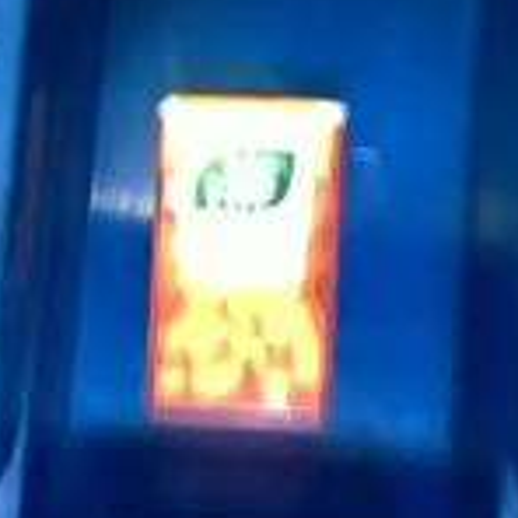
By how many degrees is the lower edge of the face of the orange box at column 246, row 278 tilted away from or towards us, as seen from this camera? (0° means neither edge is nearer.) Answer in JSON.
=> {"direction": "away", "degrees": 7}
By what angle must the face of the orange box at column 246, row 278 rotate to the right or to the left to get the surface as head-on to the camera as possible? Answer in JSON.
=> {"turn": "left", "degrees": 1}
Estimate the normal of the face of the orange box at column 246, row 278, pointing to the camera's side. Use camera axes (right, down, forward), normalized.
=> x=0.03, y=0.10, z=-0.99
